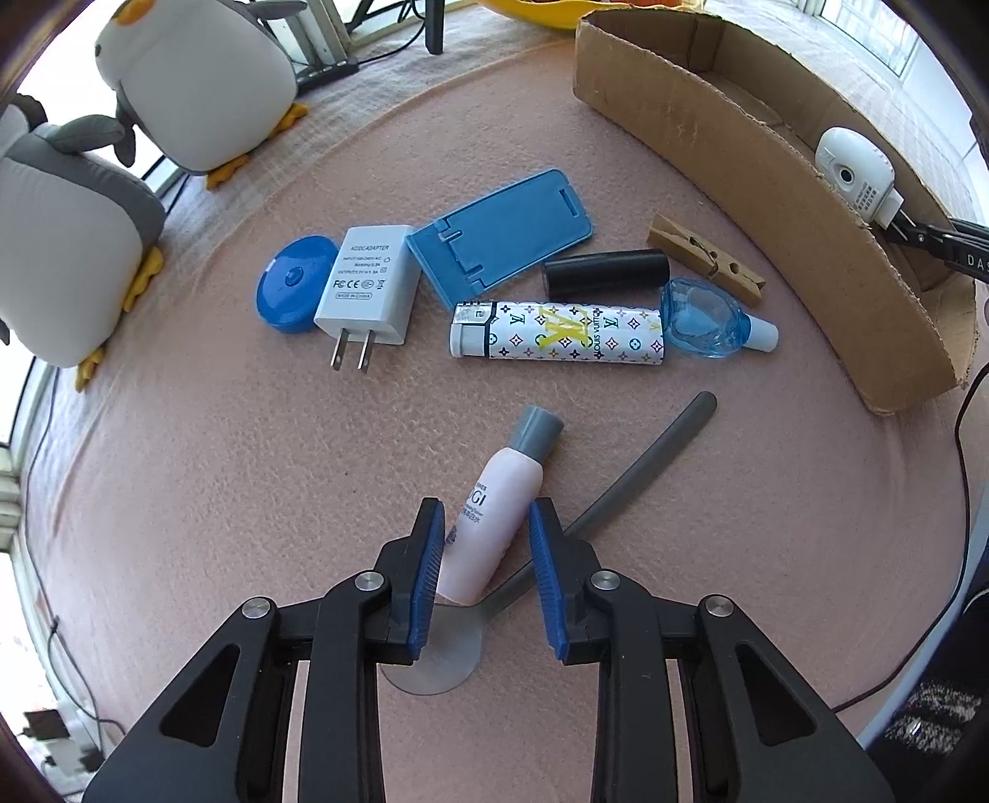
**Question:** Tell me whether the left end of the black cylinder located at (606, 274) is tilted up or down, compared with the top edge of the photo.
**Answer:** Down

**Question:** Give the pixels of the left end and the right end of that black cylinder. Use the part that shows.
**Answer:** (544, 284) and (669, 266)

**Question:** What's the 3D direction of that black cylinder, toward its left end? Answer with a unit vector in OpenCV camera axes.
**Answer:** (-0.98, 0.19, 0.09)

